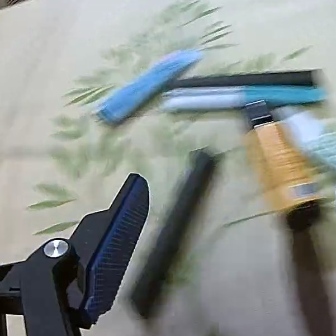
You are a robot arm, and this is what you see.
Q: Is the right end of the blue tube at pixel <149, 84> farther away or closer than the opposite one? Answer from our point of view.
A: Farther away
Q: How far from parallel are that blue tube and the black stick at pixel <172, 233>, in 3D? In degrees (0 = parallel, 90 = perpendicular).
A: 15 degrees
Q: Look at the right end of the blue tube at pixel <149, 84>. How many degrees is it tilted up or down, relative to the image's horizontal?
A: Up by 37 degrees
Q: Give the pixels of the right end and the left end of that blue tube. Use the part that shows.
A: <198, 47> and <100, 121>
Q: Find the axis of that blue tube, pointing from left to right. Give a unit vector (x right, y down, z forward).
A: [0.63, -0.64, 0.44]
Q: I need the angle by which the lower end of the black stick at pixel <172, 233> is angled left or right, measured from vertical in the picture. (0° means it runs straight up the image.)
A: Left by 25 degrees
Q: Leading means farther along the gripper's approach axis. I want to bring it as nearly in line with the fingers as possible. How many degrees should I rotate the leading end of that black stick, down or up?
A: Turn it down by 30 degrees
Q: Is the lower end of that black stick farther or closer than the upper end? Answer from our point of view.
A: Closer
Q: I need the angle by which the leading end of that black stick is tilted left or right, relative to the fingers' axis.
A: Right by 21 degrees
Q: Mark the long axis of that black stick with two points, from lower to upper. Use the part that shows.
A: <135, 314> and <210, 151>
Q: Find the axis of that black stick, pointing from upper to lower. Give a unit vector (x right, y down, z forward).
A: [-0.43, 0.80, -0.42]
